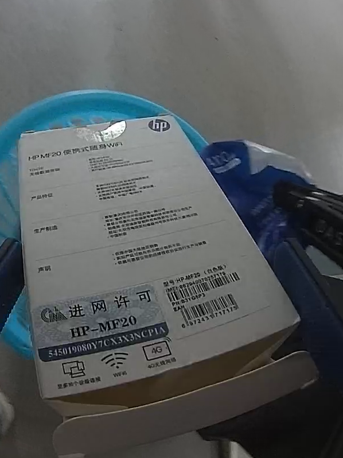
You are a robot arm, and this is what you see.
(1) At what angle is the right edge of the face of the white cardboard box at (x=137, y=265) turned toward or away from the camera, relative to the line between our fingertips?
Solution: Away from the camera by 2 degrees.
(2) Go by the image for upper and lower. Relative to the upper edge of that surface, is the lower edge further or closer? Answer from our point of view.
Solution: Closer.
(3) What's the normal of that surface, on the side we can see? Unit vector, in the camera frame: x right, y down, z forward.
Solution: [0.10, -0.62, -0.78]
